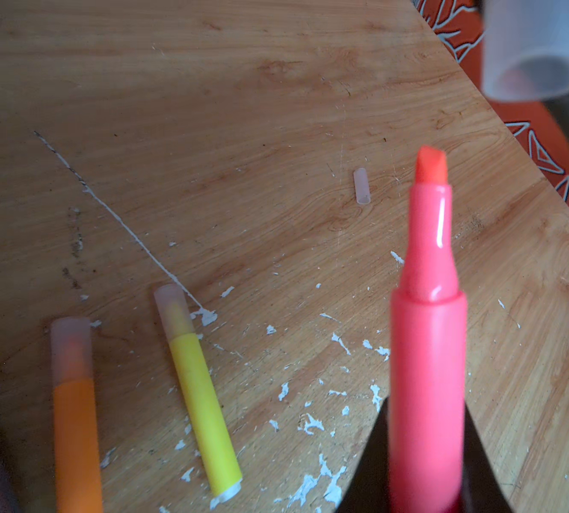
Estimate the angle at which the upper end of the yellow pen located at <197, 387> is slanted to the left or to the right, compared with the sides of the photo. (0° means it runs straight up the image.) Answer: 16° to the left
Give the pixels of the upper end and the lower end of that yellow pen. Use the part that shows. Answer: <167, 284> and <230, 498>
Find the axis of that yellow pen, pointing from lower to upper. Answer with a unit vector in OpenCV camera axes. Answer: (-0.33, -0.88, 0.33)
